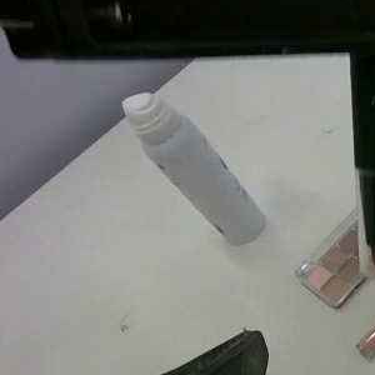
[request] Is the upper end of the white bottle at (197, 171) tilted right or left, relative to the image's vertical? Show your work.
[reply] Ends: upper (133, 94); lower (254, 239)
Result: left
